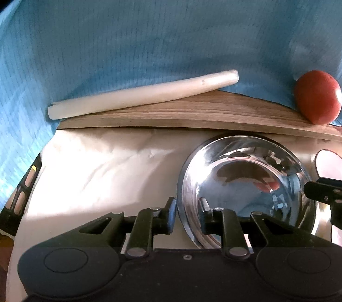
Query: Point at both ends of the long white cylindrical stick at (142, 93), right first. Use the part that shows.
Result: (239, 83) and (49, 118)
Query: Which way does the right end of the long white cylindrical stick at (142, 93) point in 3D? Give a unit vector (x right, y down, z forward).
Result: x=0.98, y=-0.17, z=0.05
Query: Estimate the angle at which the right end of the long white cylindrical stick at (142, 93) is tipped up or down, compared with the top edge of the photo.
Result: up by 10 degrees
